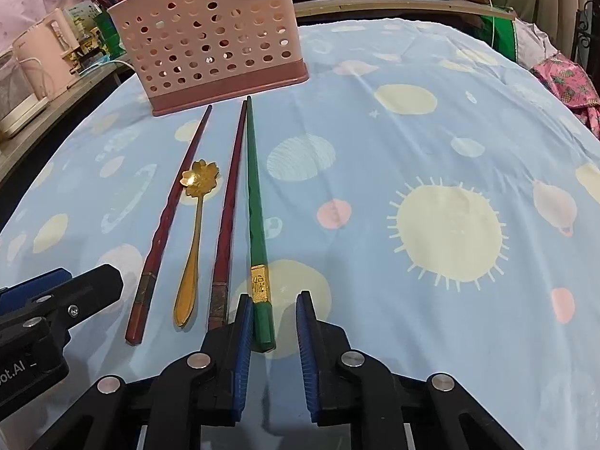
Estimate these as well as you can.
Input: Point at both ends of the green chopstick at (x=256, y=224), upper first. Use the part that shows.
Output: (x=248, y=97) and (x=266, y=352)
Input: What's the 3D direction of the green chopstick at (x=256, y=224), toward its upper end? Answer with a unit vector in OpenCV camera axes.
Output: [-0.15, -0.73, 0.67]
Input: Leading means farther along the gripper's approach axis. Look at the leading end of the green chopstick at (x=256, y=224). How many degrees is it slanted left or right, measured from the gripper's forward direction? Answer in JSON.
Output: {"direction": "left", "degrees": 6}
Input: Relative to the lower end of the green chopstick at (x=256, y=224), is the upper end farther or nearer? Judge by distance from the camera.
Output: farther
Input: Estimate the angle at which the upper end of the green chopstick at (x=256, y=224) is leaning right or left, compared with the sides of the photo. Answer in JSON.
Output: {"direction": "left", "degrees": 4}
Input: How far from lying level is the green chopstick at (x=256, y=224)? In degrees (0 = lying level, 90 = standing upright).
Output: 1 degree
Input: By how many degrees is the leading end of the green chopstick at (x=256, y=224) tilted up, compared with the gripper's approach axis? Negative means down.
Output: 33
